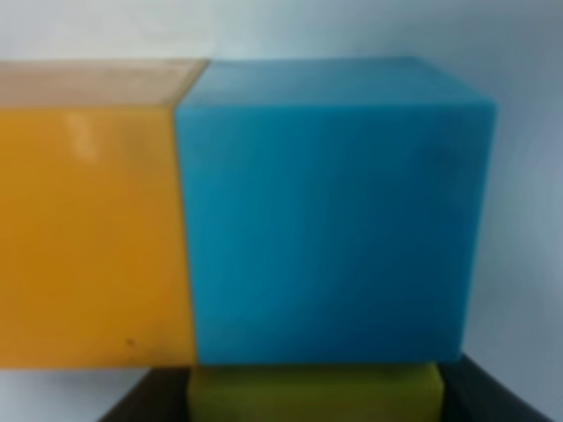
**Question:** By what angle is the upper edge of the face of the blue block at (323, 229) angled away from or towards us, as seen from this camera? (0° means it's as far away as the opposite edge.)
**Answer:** towards by 24°

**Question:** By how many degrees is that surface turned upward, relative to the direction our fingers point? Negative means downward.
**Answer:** 0

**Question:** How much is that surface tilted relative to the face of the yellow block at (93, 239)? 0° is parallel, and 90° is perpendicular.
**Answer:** 1°

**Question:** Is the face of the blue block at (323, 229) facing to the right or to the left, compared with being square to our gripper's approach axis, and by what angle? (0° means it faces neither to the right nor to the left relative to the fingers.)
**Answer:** right by 2°

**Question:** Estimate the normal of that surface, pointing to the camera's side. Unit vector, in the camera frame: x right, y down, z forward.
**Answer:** [0.04, 0.38, -0.93]

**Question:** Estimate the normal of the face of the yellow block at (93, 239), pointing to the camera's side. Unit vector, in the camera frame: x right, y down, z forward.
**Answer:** [0.02, 0.38, -0.93]

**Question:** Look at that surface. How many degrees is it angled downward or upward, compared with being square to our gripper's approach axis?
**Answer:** 0°

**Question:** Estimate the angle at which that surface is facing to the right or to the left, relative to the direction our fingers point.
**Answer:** right by 1°

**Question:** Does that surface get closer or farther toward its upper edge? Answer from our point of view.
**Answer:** closer

